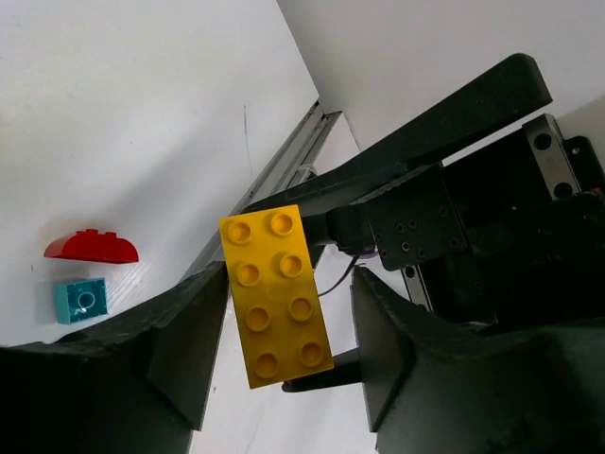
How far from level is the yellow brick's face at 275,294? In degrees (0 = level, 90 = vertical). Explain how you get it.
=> Normal (right, down, forward): [0.08, -0.26, -0.96]
Up: [0.83, -0.11, -0.55]
Result: 51°
